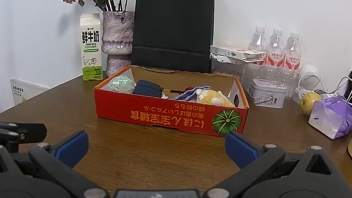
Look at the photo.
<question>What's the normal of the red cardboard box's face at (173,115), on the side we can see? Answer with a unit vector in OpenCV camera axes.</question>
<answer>[-0.16, 0.42, -0.90]</answer>
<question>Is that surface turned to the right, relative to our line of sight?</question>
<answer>No.</answer>
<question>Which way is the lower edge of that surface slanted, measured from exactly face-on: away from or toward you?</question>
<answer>Away.</answer>
